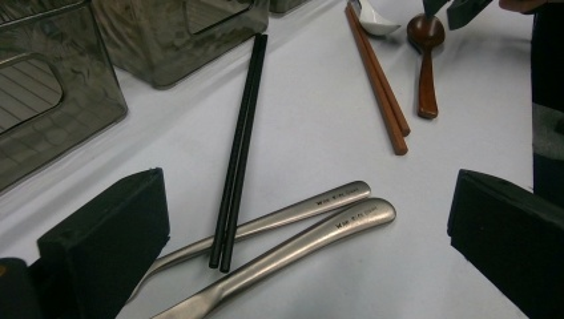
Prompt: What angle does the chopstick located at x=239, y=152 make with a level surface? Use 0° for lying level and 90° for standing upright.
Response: 0°

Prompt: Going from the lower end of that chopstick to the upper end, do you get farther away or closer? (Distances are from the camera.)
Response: farther away

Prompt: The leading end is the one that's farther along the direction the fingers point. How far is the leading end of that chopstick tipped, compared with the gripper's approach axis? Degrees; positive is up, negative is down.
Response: 31

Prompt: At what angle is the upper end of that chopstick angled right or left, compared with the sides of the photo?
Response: right by 10°

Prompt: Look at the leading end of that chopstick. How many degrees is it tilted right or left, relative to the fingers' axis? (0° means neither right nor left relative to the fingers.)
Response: right by 2°

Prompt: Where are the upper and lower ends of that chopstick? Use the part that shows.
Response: x=261, y=34 and x=218, y=271

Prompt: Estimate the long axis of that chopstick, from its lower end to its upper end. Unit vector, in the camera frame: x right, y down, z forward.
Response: x=0.04, y=-0.75, z=0.66

